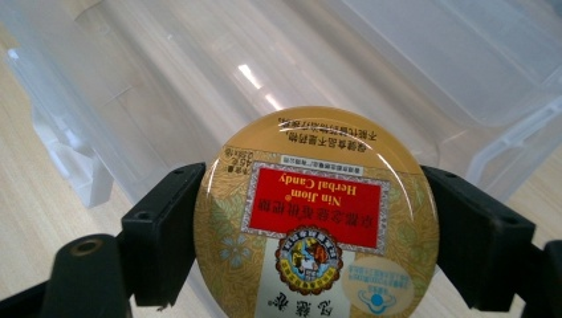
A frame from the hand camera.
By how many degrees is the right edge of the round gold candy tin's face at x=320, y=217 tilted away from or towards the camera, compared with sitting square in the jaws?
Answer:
3° towards
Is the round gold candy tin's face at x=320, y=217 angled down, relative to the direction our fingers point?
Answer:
Nope
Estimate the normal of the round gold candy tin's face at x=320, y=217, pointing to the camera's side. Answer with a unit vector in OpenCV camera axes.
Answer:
x=-0.04, y=-0.17, z=-0.98
